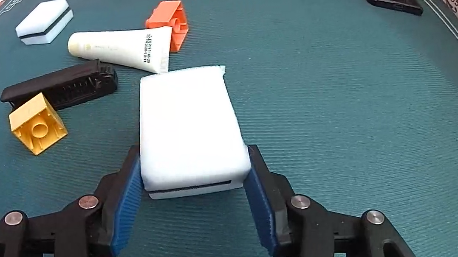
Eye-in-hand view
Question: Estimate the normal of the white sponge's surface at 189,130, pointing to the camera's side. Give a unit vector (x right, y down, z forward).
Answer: [0.04, -0.53, -0.85]

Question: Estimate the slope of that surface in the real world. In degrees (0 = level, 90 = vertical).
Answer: 5°

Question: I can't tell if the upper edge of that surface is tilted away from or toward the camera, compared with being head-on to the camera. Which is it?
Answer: away

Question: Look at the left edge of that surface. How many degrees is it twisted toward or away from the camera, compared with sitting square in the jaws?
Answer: 4° away

